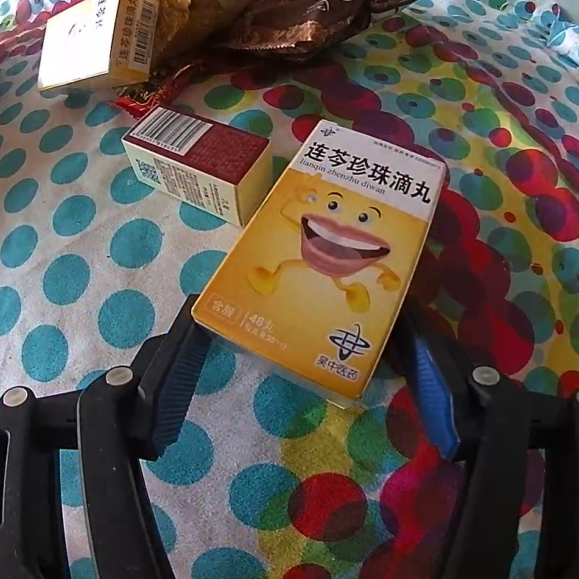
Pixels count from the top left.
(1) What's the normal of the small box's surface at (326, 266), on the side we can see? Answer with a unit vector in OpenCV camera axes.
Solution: (-0.04, -0.38, -0.92)
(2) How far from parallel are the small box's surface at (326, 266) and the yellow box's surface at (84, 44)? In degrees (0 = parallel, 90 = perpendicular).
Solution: 45°
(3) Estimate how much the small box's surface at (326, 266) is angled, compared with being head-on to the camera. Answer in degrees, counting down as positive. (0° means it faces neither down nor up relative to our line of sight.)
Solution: -26
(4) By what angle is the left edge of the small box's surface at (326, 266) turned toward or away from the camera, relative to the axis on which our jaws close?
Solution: away from the camera by 1°
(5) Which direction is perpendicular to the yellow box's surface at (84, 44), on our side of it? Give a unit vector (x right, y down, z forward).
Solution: (-0.42, 0.29, -0.86)
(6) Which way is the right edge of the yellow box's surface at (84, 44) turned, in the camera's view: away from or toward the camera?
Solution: toward the camera
